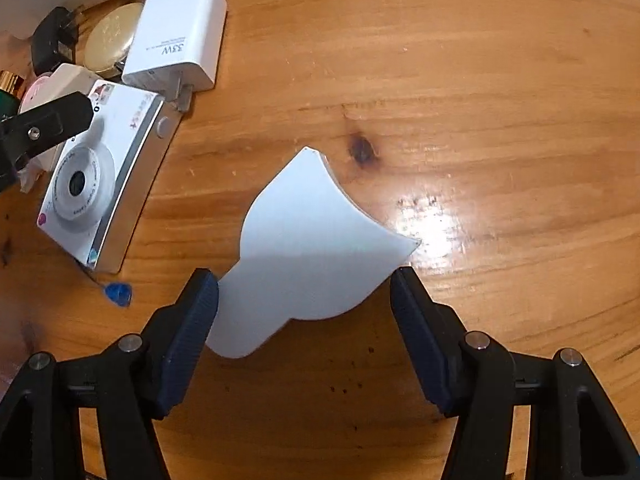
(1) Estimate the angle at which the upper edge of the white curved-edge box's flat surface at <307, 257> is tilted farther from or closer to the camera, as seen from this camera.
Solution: Farther by 7°.
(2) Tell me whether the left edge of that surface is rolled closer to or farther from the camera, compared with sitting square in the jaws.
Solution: Farther.
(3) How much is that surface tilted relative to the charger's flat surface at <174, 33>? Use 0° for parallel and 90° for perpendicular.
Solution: 6°.
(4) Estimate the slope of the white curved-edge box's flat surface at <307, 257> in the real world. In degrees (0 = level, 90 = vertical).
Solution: 5°.
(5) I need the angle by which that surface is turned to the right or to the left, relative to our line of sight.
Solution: Left by 9°.
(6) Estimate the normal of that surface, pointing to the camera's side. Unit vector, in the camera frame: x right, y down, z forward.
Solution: (-0.11, -0.16, -0.98)
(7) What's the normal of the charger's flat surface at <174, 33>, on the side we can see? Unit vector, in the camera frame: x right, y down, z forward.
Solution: (-0.12, -0.06, -0.99)
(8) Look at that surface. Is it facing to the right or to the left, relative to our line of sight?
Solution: Left.
